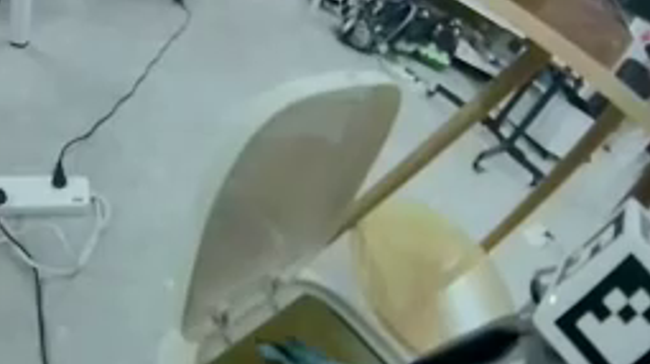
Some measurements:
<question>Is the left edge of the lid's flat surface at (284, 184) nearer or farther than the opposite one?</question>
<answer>Nearer.</answer>
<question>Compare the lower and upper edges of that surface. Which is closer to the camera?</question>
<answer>Upper.</answer>
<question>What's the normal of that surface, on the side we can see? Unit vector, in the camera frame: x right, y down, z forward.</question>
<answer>[0.69, 0.66, -0.30]</answer>
